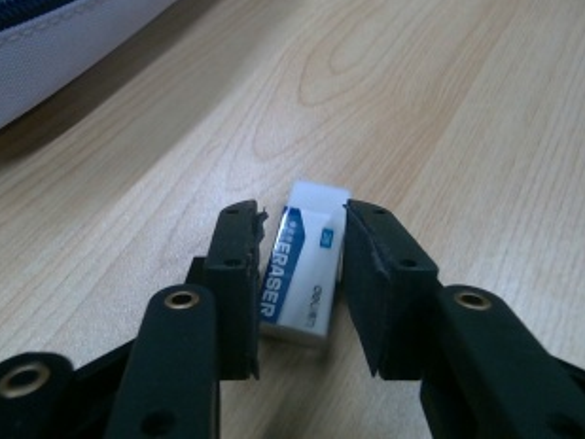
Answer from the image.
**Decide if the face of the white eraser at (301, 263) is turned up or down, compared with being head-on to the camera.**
Up.

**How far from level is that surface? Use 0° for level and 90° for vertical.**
2 deg.

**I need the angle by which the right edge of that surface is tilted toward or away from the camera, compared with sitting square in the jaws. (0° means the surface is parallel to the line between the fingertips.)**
2 deg away.

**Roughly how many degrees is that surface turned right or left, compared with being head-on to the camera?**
8 deg right.

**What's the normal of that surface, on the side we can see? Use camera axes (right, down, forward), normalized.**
[0.10, -0.51, -0.85]

